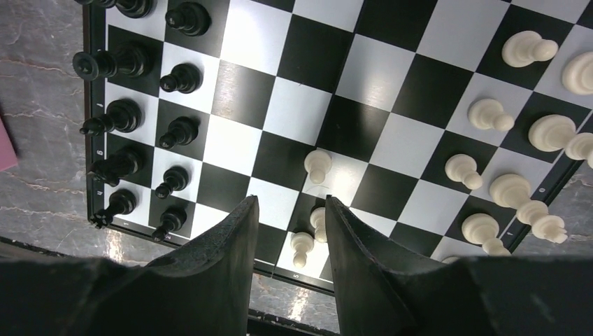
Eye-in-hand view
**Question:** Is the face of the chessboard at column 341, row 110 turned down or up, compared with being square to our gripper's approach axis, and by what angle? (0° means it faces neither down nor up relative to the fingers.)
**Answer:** Up by 27 degrees

